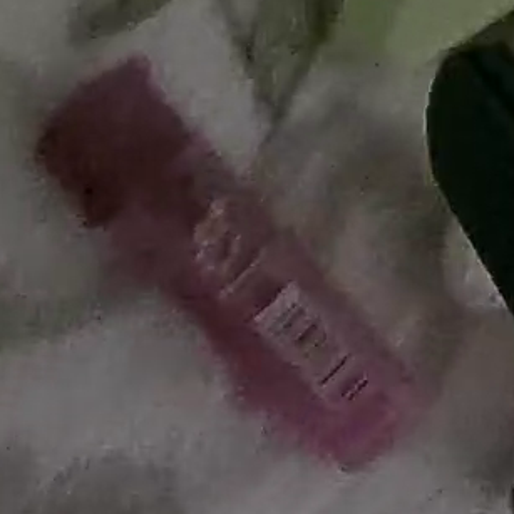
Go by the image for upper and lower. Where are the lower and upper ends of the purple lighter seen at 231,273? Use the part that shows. 394,444 and 71,94
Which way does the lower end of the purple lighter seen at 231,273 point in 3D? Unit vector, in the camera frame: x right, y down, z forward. [0.60, 0.68, 0.43]
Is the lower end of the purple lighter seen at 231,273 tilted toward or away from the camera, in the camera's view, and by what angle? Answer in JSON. {"direction": "away", "degrees": 26}
